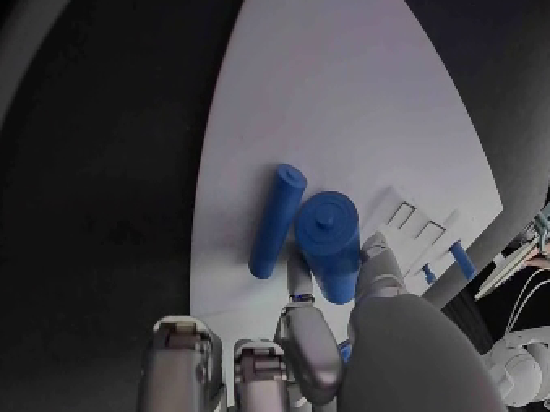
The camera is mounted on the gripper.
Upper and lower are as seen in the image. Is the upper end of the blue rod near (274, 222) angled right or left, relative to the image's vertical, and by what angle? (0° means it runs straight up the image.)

20° right

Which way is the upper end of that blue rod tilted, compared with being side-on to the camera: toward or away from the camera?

toward

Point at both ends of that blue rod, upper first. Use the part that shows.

(295, 168) and (256, 277)

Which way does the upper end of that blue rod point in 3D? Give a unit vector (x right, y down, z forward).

x=0.34, y=-0.78, z=-0.53

